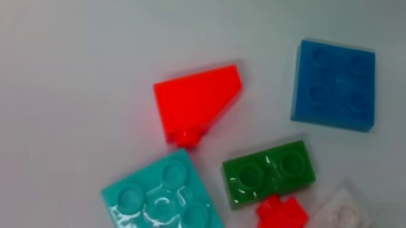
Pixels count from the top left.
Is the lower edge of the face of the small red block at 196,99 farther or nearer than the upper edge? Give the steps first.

Normal (right, down, forward): x=0.04, y=-0.23, z=-0.97
Result: nearer

